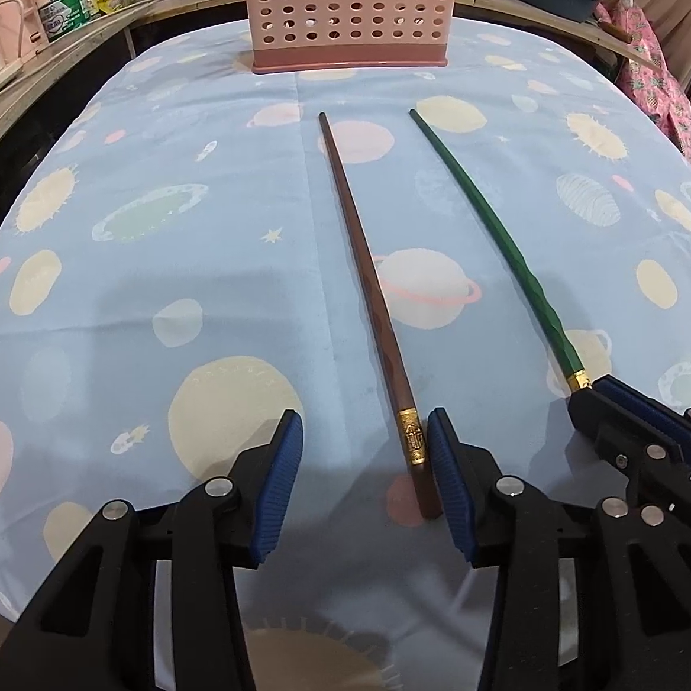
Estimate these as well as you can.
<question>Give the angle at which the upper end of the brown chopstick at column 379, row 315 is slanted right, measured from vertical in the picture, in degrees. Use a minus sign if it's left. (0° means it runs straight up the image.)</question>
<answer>-15</answer>
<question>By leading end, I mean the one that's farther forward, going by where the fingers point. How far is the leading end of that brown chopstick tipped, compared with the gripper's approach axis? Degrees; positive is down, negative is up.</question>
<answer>-47</answer>
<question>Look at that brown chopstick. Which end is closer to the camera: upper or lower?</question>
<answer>The lower end</answer>
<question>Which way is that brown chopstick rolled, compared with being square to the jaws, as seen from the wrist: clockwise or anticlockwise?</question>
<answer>Anticlockwise</answer>
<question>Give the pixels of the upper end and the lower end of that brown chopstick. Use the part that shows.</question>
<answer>column 321, row 113 and column 433, row 519</answer>
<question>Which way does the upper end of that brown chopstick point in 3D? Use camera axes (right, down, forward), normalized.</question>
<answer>(-0.20, -0.89, 0.41)</answer>
